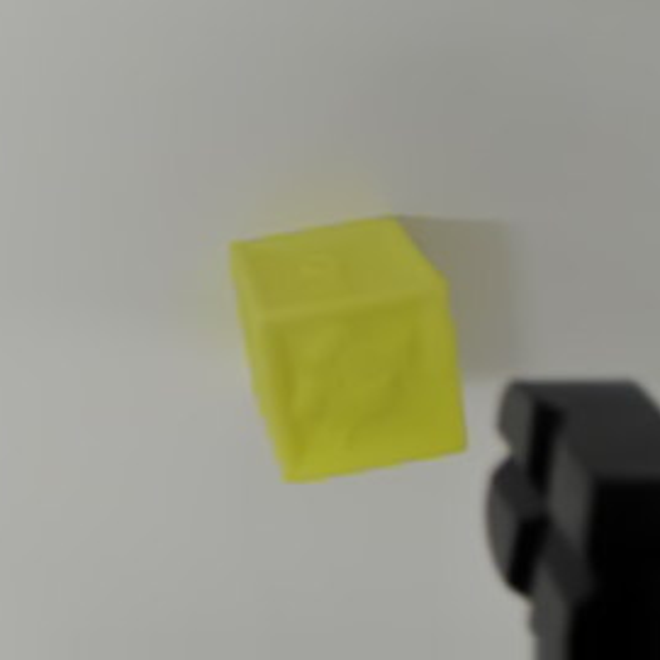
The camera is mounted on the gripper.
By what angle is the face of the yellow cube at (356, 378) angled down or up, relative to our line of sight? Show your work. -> Normal (right, down, forward): (0.22, 0.43, -0.88)
Result: down by 28 degrees
